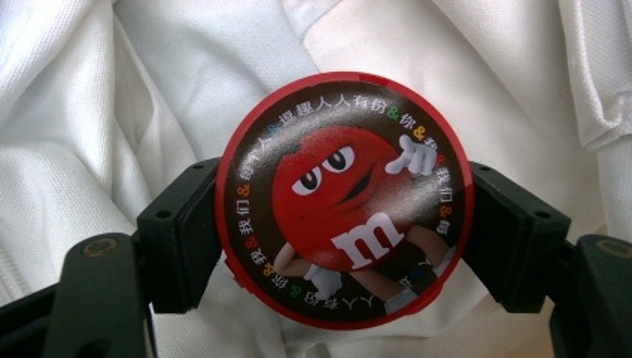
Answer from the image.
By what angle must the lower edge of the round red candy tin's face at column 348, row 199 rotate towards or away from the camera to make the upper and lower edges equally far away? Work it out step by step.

Normal (right, down, forward): [0.01, 0.07, -1.00]
Result: turn it towards the camera by 8 degrees

